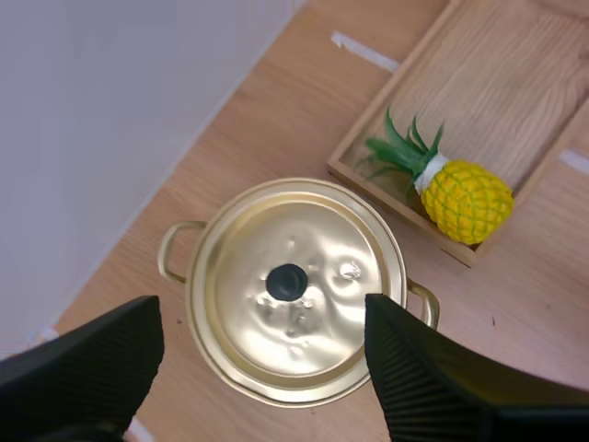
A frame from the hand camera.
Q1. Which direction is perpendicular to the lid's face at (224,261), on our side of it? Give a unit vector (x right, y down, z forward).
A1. [-0.23, -0.20, -0.95]

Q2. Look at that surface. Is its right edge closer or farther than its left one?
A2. closer

